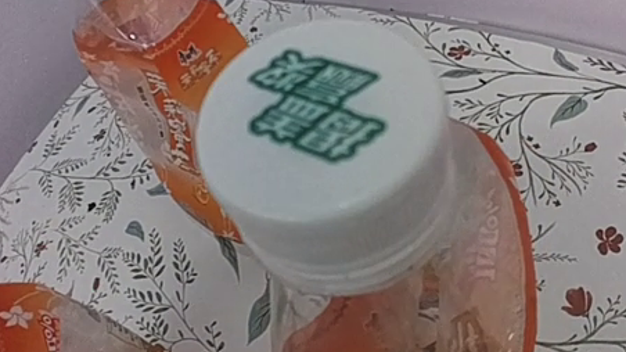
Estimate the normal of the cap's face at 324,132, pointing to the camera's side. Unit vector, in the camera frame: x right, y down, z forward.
x=-0.24, y=-0.52, z=-0.82
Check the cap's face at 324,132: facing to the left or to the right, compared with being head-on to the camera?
to the left
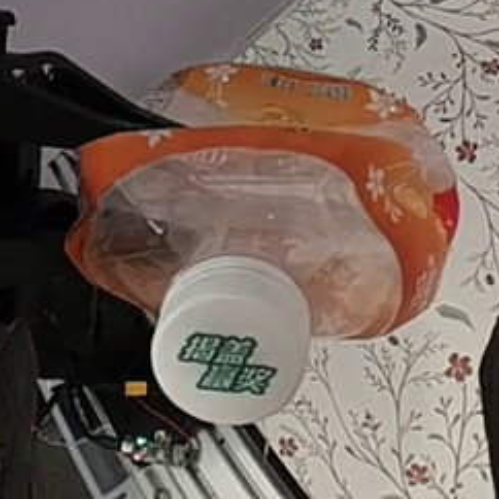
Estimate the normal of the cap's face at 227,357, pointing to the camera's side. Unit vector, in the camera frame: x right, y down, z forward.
x=-0.03, y=0.36, z=-0.93
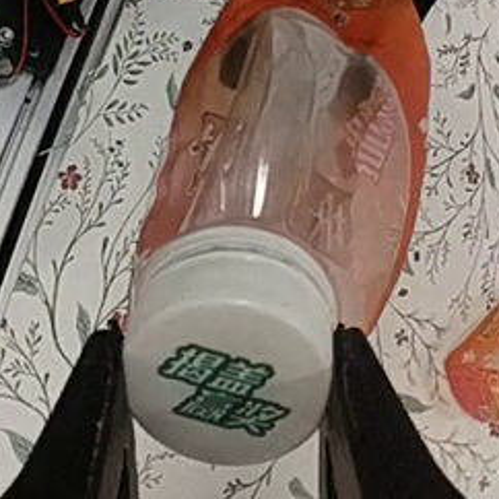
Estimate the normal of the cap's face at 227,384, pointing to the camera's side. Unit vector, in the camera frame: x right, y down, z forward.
x=-0.06, y=0.49, z=-0.87
